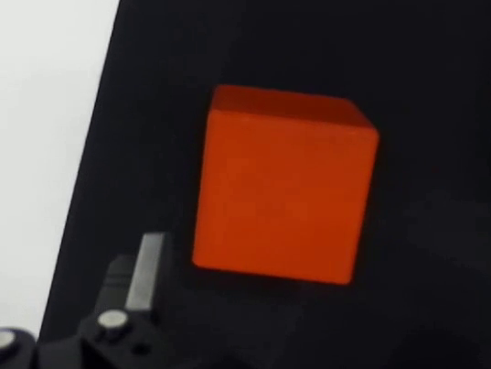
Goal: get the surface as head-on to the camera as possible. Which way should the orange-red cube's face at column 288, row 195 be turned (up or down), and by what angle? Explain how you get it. Normal (right, down, forward): [-0.04, 0.34, -0.94]
Result: turn it 21 degrees up
